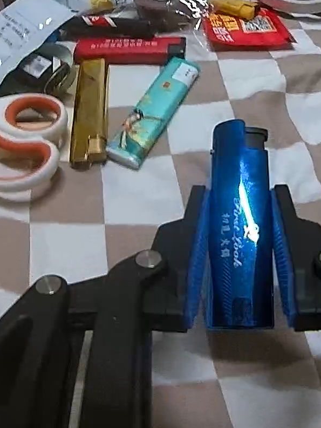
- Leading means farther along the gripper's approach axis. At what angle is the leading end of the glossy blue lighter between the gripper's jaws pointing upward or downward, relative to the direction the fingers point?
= 40 degrees upward
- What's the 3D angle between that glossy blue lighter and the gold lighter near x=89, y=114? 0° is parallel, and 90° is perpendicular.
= 15 degrees
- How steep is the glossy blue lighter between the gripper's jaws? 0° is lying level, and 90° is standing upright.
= 6 degrees
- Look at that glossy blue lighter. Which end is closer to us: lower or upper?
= the lower end
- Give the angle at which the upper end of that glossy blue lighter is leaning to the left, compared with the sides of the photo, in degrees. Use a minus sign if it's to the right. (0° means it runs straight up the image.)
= 0
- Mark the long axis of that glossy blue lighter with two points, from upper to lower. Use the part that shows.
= x=240, y=119 and x=238, y=329
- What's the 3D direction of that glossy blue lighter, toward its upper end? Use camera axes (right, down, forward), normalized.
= (0.11, -0.96, 0.27)
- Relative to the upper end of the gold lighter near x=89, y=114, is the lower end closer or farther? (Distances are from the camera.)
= closer
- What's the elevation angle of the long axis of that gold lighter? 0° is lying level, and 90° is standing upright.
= 2 degrees
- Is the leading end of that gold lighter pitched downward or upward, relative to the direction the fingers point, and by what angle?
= 34 degrees upward
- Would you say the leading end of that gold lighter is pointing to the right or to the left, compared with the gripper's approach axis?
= to the left
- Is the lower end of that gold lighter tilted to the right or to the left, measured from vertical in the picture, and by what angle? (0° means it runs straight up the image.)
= 5 degrees to the left
